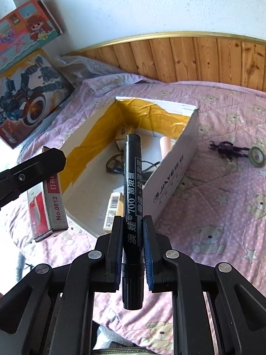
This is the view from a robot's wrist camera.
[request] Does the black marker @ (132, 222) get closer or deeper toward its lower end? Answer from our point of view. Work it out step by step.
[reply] Ends: lower (131, 310); upper (133, 133)
Axis, upper to lower (right, down, forward): (0.00, 0.91, -0.41)
Result: Closer.
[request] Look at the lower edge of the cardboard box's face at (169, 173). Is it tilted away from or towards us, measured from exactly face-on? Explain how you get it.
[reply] Normal (right, down, forward): (0.80, 0.33, -0.50)
Result: Away from us.
